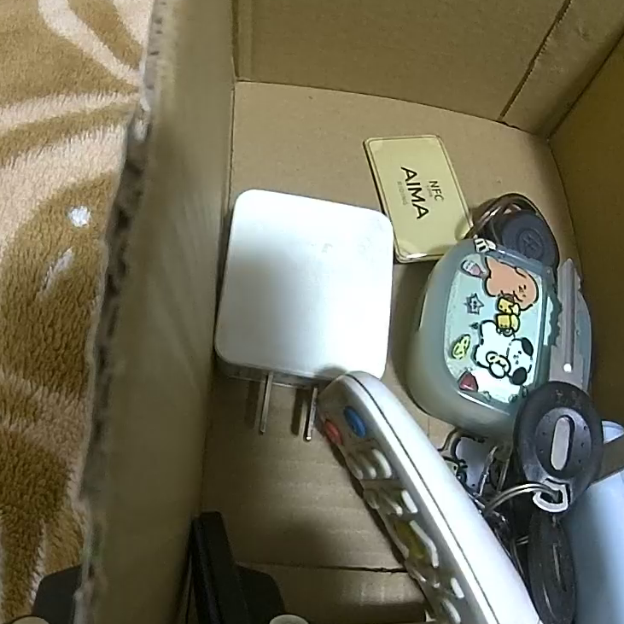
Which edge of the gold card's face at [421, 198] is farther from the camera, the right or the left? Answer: Right
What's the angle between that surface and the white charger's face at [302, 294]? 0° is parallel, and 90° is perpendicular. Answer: 3°
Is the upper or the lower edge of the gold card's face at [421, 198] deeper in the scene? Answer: Upper
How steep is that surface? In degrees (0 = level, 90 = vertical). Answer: 4°
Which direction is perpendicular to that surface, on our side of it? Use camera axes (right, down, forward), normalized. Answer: x=0.15, y=-0.35, z=-0.92
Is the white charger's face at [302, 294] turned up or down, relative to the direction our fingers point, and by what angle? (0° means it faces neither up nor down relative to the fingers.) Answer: Up by 24°
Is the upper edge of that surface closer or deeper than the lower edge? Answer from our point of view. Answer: Deeper
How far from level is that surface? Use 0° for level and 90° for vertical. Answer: 7°
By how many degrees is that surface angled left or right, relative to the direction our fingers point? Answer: Left by 10°
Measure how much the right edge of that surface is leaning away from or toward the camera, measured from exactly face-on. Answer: Away by 7°
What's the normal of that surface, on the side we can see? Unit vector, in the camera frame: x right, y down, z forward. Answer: x=0.14, y=-0.30, z=-0.94
